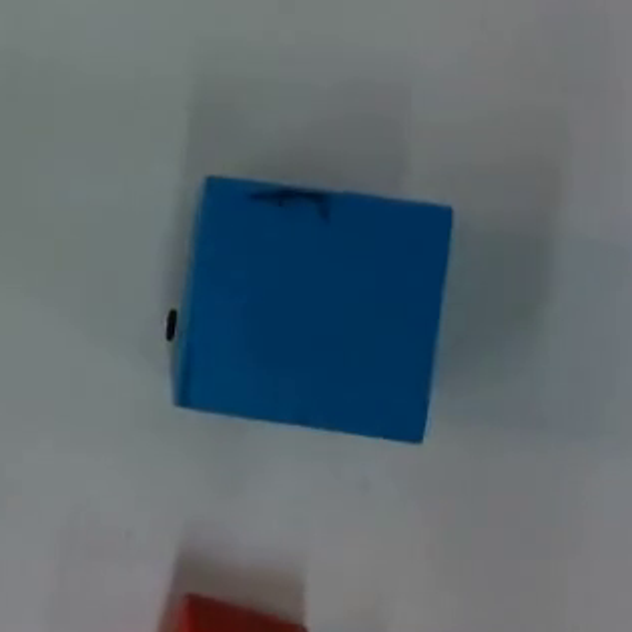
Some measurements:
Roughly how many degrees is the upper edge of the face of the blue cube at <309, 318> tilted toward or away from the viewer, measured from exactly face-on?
0°
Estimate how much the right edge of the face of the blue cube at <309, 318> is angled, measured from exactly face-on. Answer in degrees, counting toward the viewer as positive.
-7
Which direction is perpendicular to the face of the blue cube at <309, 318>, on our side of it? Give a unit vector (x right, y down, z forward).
[0.12, 0.00, -0.99]
